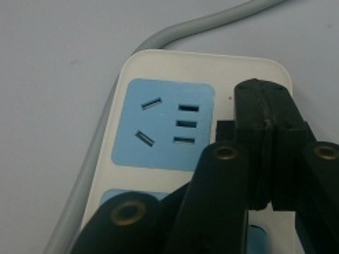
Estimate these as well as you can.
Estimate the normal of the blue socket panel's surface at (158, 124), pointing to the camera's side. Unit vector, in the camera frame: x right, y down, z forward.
x=-0.14, y=-0.28, z=-0.95

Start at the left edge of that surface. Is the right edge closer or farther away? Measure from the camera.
closer

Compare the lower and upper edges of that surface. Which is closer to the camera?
lower

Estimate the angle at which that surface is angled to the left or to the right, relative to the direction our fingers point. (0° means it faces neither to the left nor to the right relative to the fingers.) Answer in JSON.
{"direction": "right", "degrees": 3}

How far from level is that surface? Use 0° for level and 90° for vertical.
1°

